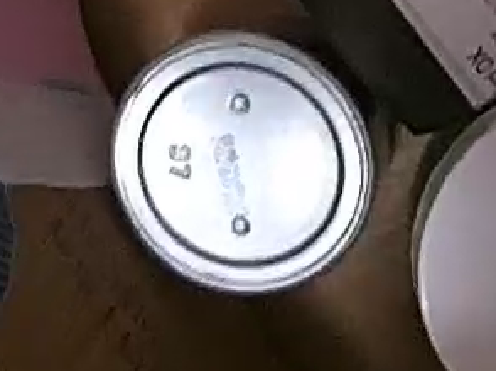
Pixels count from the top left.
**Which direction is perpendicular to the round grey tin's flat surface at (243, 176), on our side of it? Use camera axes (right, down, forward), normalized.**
x=-0.19, y=0.19, z=-0.96

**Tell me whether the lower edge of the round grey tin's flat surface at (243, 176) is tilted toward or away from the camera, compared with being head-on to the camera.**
away from the camera

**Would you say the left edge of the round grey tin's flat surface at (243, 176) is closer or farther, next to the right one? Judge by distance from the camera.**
farther

